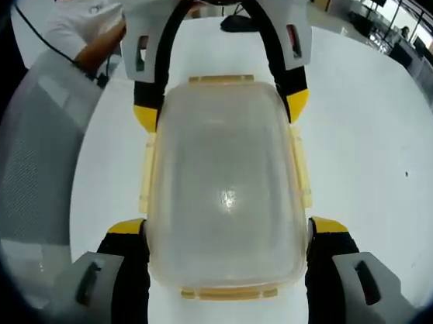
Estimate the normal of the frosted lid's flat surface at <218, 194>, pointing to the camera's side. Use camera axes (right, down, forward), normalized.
x=-0.01, y=-0.29, z=-0.96
